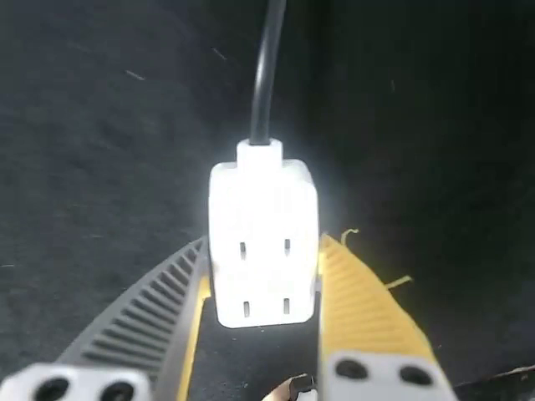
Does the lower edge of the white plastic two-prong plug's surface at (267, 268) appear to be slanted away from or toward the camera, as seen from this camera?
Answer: away from the camera
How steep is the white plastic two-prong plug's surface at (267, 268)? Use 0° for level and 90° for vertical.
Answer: 8 degrees
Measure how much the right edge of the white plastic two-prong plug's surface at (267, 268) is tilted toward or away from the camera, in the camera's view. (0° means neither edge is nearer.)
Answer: away from the camera by 3 degrees
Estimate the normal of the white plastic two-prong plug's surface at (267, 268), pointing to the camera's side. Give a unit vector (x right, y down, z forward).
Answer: x=0.05, y=0.39, z=-0.92
